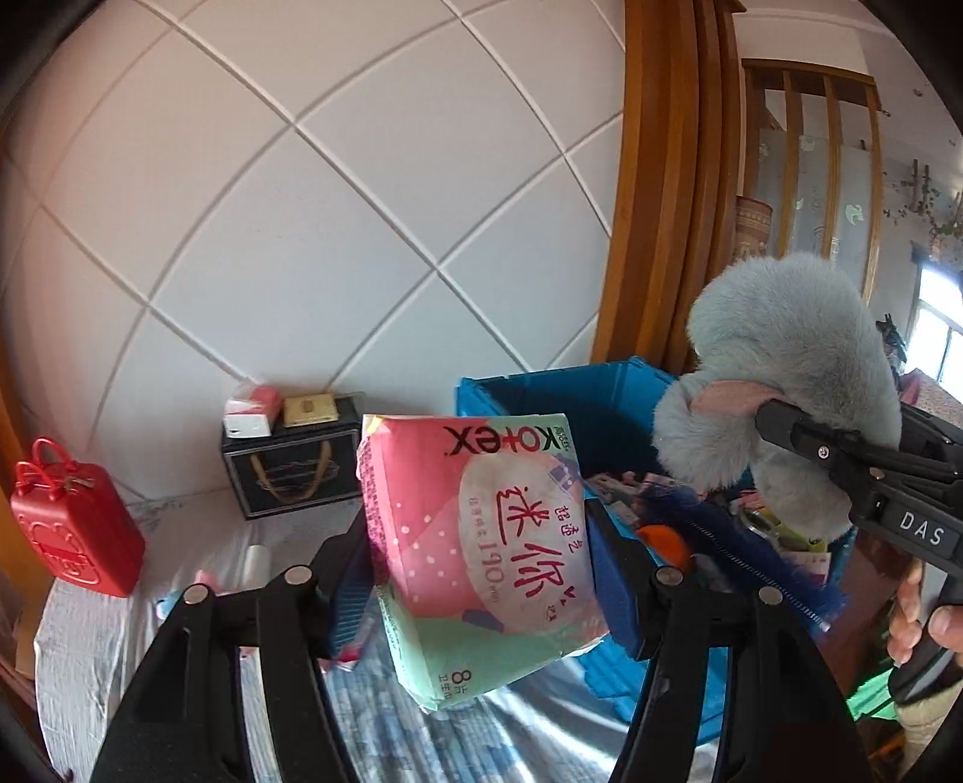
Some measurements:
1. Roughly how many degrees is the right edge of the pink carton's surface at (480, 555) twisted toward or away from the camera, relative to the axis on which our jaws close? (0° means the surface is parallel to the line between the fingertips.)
17° away
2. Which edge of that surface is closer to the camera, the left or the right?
left
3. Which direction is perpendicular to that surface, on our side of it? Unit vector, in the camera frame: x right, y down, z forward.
x=0.32, y=-0.37, z=-0.87
